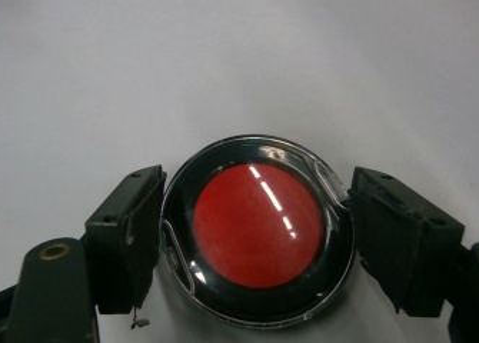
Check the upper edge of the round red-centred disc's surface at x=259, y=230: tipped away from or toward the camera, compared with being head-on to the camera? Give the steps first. Normal (right, down, forward): (0.00, -0.44, -0.90)
Result: Away from the camera.
